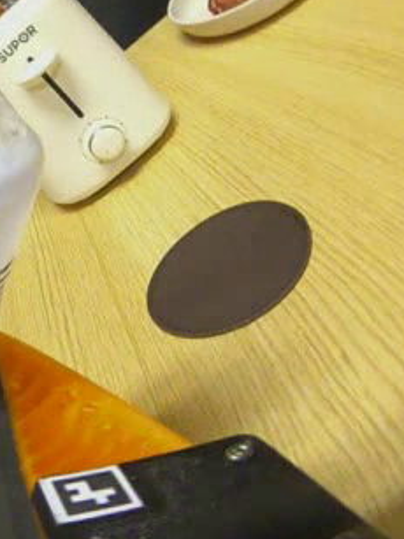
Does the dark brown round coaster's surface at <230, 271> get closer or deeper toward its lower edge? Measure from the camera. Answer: Closer
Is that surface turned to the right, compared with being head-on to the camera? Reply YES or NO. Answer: NO
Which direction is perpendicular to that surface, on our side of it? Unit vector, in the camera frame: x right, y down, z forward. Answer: (-0.39, -0.54, -0.74)
